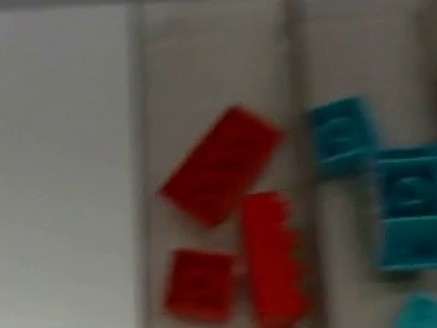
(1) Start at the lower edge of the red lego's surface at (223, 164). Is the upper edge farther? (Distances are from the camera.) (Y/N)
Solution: Y
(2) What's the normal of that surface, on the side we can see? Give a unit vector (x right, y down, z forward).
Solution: x=-0.04, y=-0.42, z=-0.90
